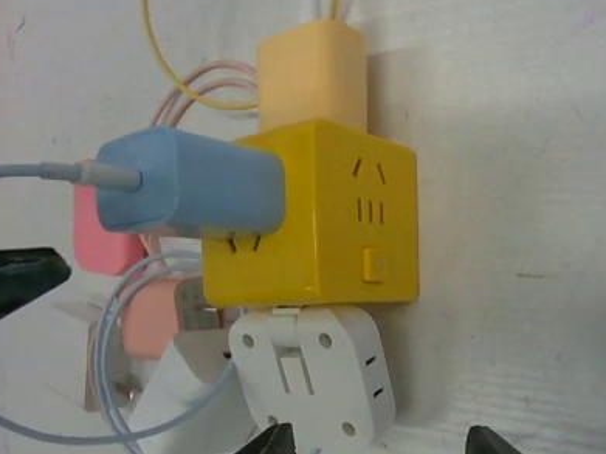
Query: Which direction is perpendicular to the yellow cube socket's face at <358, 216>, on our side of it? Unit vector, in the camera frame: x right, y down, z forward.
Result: (0.69, -0.11, -0.71)
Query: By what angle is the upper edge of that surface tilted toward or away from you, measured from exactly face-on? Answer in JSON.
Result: {"direction": "away", "degrees": 10}
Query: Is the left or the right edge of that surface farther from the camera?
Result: The right edge.
